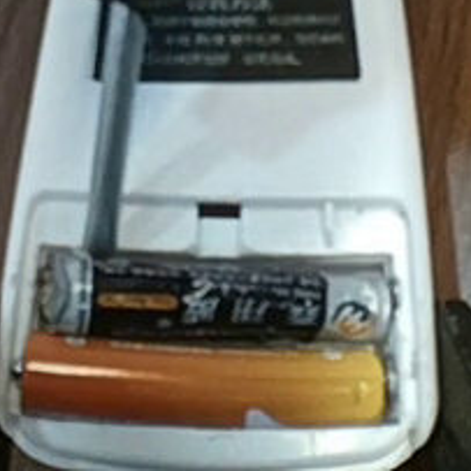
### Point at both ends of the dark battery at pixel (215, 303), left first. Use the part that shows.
(37, 294) and (393, 301)

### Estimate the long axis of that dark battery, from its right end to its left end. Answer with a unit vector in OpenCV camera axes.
[-1.00, -0.02, -0.06]

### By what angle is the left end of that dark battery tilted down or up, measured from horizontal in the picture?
1° up

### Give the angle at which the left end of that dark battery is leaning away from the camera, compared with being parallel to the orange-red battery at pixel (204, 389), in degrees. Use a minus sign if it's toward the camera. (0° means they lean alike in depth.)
1

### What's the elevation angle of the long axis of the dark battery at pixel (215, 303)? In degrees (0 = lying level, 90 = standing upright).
24°

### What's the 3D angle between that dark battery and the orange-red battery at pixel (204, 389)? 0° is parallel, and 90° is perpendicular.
3°

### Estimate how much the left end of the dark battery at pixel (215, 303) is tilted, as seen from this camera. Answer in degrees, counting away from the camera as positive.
-2

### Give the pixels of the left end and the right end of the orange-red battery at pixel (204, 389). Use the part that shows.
(22, 370) and (386, 392)

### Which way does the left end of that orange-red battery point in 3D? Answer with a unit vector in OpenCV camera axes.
[-0.99, -0.06, -0.08]

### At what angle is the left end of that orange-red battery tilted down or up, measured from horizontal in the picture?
3° up

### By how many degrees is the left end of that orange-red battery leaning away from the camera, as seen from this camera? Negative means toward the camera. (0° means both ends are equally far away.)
-3

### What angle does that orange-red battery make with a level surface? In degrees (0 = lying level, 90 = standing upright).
25°

